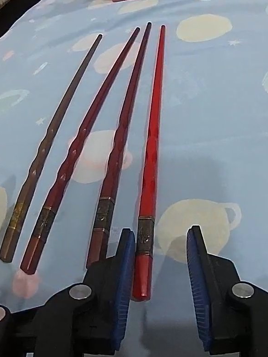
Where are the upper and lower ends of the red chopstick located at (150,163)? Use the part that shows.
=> (162,25) and (140,301)
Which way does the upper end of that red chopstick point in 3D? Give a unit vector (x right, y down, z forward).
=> [0.10, -0.83, 0.54]
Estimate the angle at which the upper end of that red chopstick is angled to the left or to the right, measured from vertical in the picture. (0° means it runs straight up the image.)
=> To the right by 5°
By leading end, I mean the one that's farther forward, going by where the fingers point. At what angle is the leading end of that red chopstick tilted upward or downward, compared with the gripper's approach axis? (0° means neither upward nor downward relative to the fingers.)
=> Upward by 40°
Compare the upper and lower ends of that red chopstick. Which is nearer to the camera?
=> The lower end
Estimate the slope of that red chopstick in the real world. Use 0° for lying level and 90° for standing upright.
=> 0°
